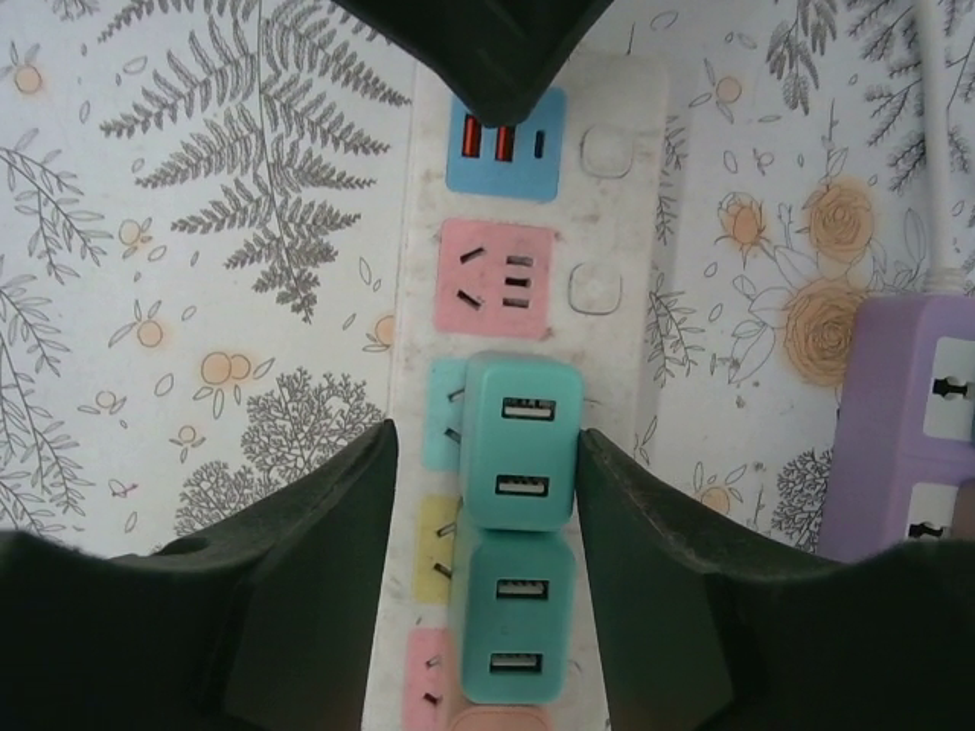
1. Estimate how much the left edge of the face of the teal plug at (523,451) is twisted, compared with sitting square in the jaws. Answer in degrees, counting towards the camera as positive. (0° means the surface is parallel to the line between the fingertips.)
6
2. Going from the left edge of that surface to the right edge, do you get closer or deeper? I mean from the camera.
deeper
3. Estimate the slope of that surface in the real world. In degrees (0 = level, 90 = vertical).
1°
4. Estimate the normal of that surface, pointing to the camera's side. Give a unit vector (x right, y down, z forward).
(0.10, 0.04, -0.99)
